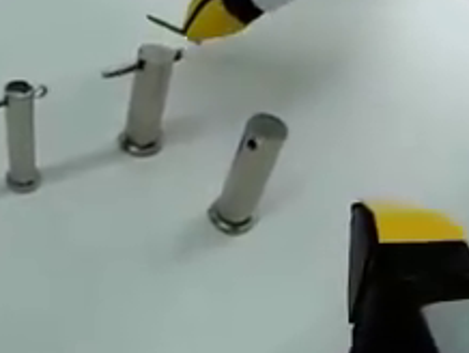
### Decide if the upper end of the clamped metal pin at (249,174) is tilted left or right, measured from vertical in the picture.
right

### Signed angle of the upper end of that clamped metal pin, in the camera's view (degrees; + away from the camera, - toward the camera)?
-43

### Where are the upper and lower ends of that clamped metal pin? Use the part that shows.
(272,115) and (224,232)

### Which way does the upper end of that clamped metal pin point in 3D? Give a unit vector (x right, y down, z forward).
(0.25, -0.68, -0.69)

